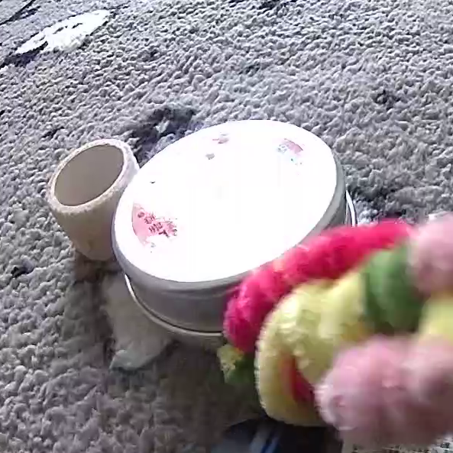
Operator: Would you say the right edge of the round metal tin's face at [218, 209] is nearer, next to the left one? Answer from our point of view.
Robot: Yes
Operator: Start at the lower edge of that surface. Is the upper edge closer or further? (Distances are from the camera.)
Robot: Further
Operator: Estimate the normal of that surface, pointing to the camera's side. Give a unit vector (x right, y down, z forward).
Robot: (-0.21, -0.63, -0.74)
